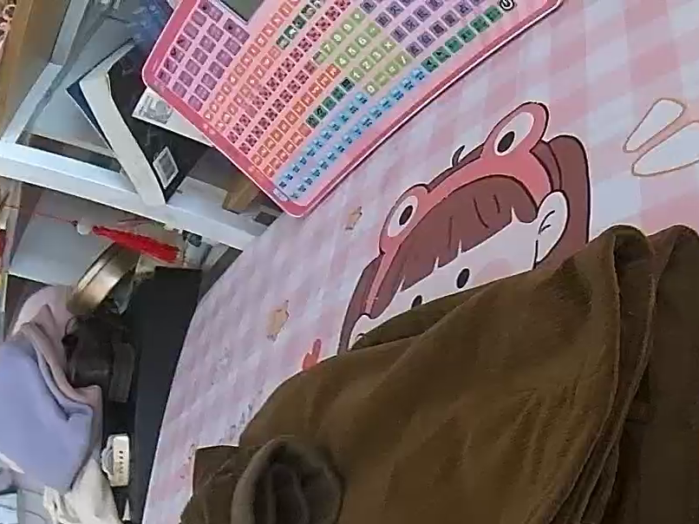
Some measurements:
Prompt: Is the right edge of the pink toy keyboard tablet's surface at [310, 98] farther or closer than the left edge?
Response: Closer.

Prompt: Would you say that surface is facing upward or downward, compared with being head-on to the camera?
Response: Down.

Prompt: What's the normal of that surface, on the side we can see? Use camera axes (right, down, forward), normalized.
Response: [-0.50, 0.52, -0.69]

